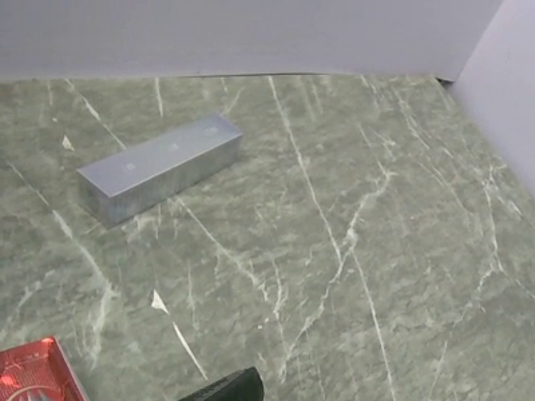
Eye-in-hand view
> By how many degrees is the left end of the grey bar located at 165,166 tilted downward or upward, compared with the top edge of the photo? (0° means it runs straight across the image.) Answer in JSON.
{"direction": "down", "degrees": 27}
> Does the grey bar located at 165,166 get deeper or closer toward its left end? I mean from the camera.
closer
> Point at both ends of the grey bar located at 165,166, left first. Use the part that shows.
86,205 and 239,129
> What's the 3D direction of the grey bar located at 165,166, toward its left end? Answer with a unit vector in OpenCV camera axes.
x=-0.63, y=0.44, z=-0.65
